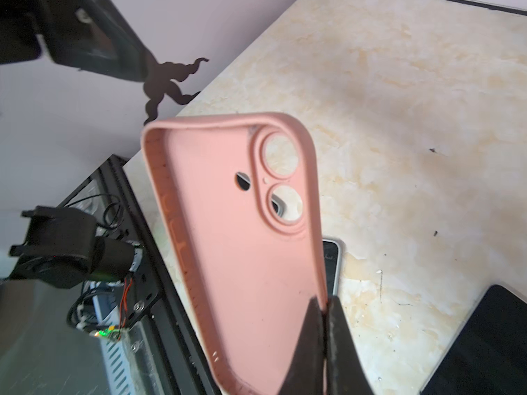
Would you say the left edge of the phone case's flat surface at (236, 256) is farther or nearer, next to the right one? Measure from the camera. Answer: farther
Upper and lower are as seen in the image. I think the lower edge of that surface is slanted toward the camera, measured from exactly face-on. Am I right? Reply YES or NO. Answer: NO
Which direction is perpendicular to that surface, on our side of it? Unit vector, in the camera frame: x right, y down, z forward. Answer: [-0.60, 0.33, -0.72]
